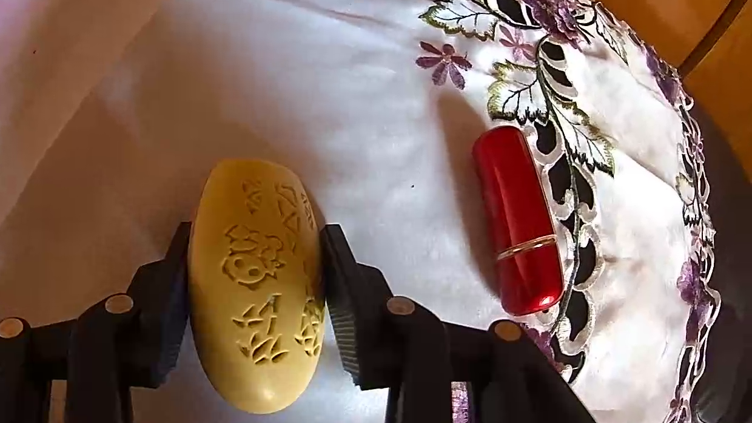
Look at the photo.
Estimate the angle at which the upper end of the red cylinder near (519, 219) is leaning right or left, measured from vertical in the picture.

13° left

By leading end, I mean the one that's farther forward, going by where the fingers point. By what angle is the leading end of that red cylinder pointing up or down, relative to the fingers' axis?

48° up

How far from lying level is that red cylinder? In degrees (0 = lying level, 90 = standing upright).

1°

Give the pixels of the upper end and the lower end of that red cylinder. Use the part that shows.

(493, 128) and (535, 312)

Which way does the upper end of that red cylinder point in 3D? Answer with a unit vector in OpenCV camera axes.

x=-0.17, y=-0.96, z=0.23

